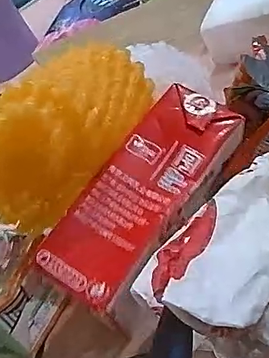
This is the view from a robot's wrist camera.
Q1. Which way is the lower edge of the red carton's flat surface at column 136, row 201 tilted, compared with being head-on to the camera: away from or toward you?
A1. Toward.

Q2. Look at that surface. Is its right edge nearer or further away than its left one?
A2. Nearer.

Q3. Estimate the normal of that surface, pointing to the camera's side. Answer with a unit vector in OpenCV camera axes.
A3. (-0.28, -0.42, -0.86)

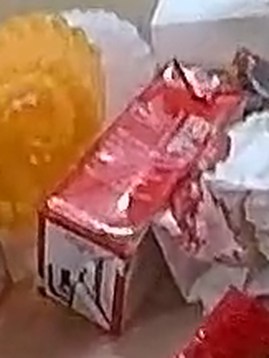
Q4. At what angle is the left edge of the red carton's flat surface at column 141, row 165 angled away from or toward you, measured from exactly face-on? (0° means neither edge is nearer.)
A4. Toward by 8°.

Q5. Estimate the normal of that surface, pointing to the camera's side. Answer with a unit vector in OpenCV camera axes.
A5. (0.10, -0.64, -0.76)

